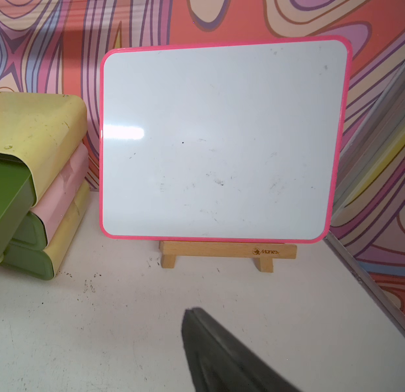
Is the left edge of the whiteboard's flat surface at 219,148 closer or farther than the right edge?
closer
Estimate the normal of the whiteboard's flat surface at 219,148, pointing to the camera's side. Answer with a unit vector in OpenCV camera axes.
[0.40, 0.13, -0.91]
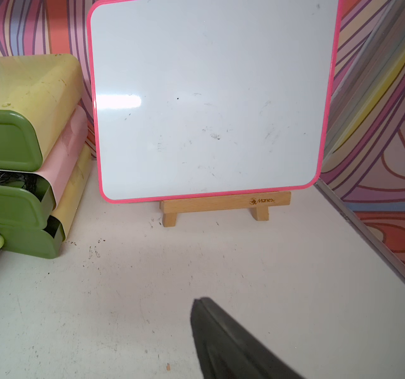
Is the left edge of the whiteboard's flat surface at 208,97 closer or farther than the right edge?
closer
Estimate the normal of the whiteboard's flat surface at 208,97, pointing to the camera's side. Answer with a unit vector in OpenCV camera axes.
[0.41, 0.22, -0.88]
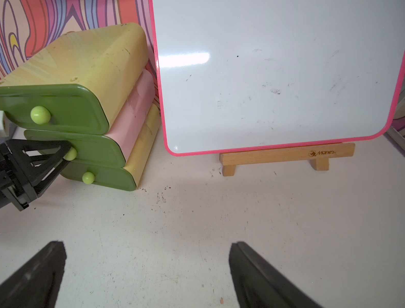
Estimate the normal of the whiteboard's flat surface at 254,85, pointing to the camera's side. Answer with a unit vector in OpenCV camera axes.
[0.13, 0.32, -0.94]
